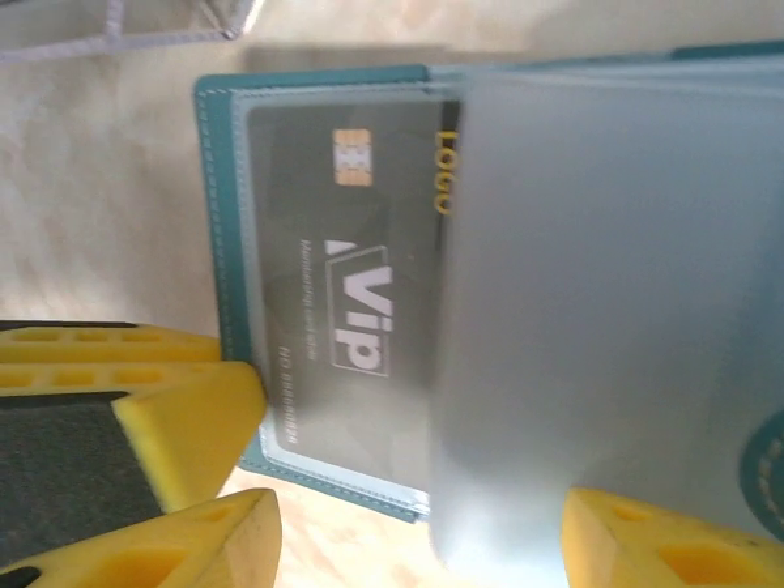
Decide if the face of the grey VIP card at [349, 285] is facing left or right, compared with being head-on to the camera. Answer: Left
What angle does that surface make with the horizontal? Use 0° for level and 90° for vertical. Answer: 5°
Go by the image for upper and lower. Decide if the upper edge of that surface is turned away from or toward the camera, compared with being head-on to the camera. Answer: Toward the camera
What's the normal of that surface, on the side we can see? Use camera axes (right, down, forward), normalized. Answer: x=-0.53, y=0.26, z=-0.81
